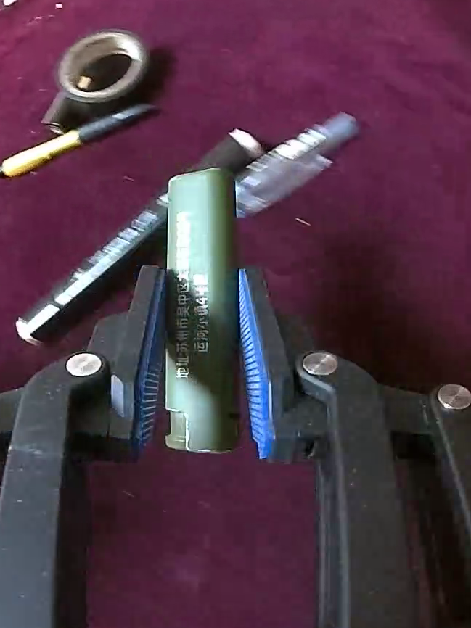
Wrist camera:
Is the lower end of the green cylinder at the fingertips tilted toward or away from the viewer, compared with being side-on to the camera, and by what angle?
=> Toward by 4 degrees
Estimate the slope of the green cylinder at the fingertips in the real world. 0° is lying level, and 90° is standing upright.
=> 12 degrees
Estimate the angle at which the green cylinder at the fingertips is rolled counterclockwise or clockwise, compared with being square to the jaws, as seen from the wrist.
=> CCW by 2 degrees
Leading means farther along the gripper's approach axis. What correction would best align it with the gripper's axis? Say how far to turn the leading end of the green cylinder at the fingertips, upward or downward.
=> Turn it down by 53 degrees
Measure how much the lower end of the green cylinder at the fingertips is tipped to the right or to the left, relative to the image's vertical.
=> Right by 1 degree
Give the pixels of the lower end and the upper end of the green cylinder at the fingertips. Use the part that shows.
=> <203, 452> and <197, 168>
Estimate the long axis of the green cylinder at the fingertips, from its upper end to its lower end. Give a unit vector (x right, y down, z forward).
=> x=0.04, y=1.00, z=-0.05
